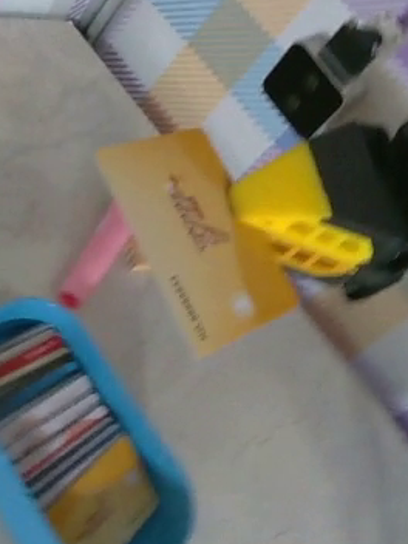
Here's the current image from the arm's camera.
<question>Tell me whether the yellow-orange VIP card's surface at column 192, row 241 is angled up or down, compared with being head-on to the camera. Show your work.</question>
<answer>Normal (right, down, forward): (0.45, -0.37, -0.81)
Result: Up.</answer>
